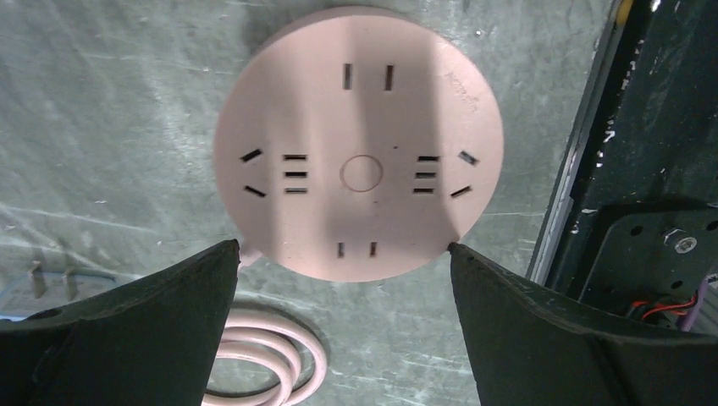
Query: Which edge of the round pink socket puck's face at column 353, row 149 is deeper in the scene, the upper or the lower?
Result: The lower edge.
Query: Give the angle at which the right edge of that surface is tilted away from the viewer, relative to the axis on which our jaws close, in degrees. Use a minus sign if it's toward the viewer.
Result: 6
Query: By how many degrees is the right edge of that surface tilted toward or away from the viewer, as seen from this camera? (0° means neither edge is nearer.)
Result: Away from the viewer by 5 degrees.
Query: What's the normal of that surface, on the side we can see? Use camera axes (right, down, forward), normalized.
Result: x=0.09, y=0.52, z=-0.85
